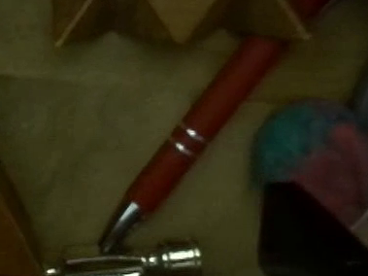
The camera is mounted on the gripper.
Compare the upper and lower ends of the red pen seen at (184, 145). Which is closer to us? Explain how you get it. Ends: upper (273, 32); lower (100, 251)
Axis, lower to upper (right, down, forward): (0.59, -0.78, -0.23)
Result: Upper
